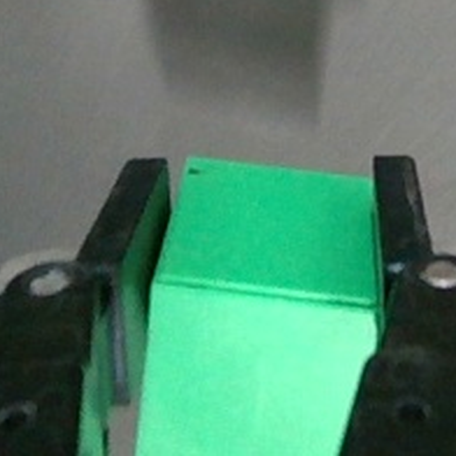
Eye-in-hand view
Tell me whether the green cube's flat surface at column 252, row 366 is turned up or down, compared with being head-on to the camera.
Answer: down
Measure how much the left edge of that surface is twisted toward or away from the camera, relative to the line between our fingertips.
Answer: toward the camera by 1 degree
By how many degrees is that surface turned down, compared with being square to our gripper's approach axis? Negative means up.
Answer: 1
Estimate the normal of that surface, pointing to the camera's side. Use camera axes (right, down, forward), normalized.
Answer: x=-0.09, y=0.43, z=-0.90
